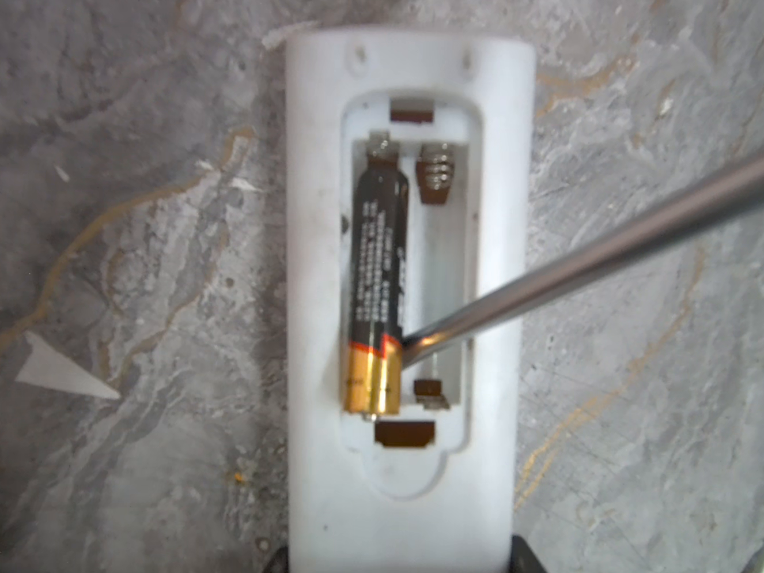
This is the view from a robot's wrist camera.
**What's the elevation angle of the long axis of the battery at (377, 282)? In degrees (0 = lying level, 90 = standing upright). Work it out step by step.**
Ends: upper (385, 132); lower (370, 419)
Axis, lower to upper (right, down, forward): (0.06, -0.98, 0.18)
Up: (0.20, -0.01, -0.98)
Result: 9 degrees.

